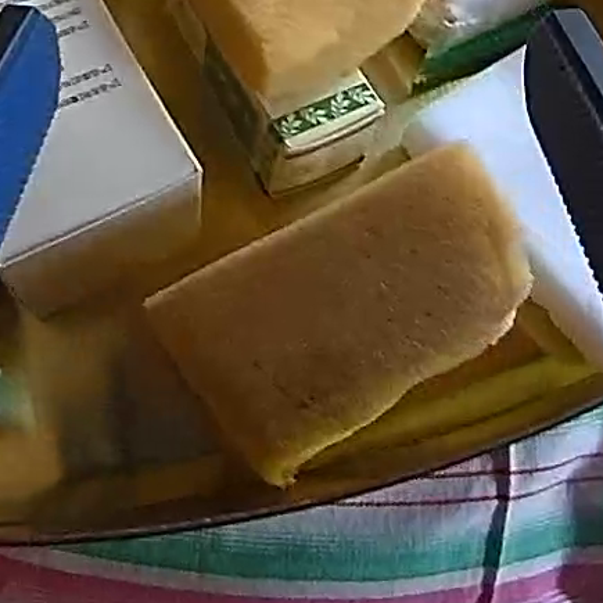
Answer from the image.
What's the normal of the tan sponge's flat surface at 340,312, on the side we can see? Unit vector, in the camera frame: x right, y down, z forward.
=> x=-0.05, y=-0.06, z=-1.00
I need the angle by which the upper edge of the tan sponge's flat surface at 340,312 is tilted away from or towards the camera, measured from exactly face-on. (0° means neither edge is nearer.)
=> 3 deg away from the camera
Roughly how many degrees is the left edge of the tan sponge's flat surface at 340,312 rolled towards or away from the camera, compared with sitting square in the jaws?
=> 4 deg away from the camera
